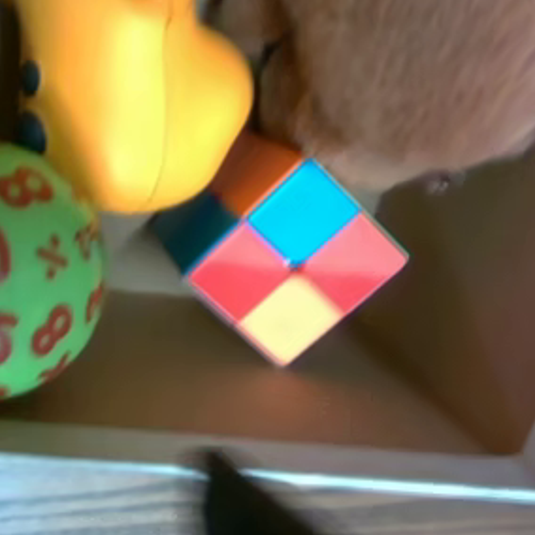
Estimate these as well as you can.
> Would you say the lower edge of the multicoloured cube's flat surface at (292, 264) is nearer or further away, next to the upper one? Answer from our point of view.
further away
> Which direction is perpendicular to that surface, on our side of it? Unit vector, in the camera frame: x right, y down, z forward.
(0.33, 0.40, -0.86)
